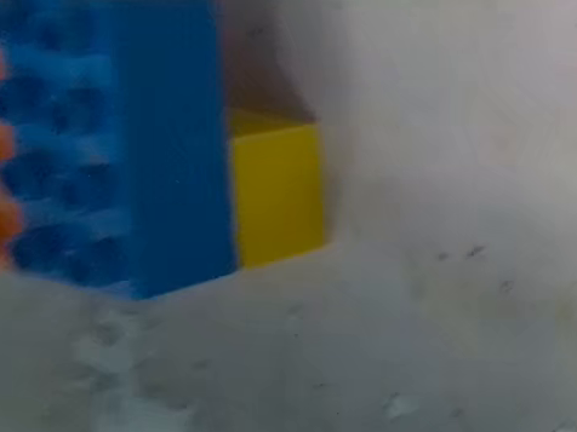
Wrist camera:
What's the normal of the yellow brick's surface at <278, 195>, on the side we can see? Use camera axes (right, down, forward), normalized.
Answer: x=0.75, y=0.08, z=-0.65
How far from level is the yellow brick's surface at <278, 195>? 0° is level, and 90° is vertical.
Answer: 75 degrees
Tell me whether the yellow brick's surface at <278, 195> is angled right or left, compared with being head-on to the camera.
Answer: right
